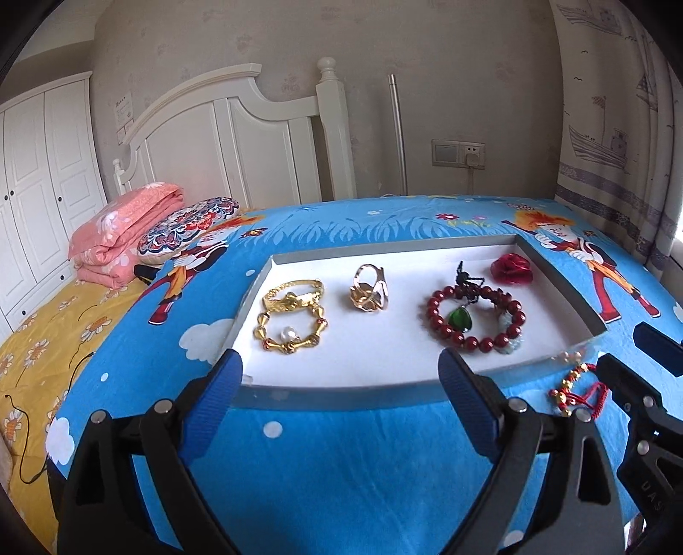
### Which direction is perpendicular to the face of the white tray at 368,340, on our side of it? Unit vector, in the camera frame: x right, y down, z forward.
x=-0.12, y=-0.81, z=-0.57

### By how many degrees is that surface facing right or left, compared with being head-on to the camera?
4° left

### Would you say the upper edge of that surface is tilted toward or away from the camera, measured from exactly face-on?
away from the camera

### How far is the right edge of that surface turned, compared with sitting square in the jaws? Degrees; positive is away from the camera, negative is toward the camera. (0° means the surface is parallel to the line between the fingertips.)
-8

